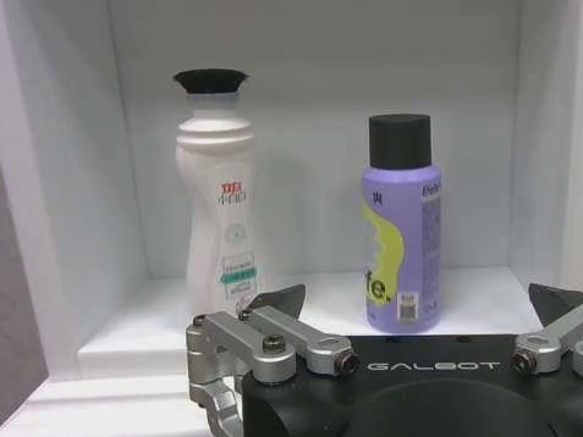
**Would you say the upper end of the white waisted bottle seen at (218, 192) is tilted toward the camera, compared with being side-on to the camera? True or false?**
true

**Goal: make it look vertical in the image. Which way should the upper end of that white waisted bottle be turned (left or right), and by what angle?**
turn it right by 2 degrees

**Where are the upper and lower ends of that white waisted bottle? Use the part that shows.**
(215, 69) and (222, 316)

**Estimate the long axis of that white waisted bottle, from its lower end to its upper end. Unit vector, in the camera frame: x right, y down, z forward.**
(0.01, -0.94, -0.35)

